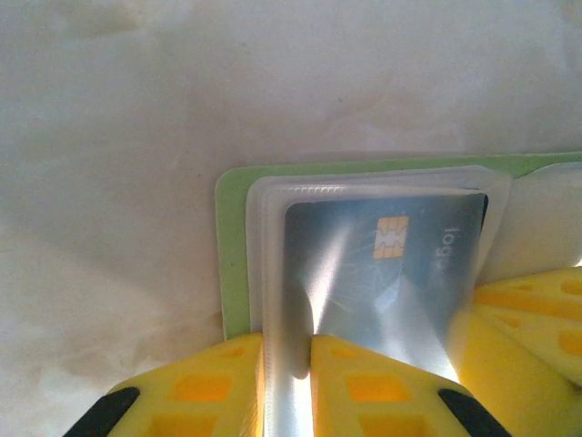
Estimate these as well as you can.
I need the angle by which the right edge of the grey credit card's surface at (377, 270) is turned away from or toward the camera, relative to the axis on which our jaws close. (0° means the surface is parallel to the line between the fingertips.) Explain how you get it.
Normal (right, down, forward): x=0.23, y=0.26, z=-0.94
Line between the fingertips: x=1.00, y=0.01, z=0.01
Result: 13° away from the camera
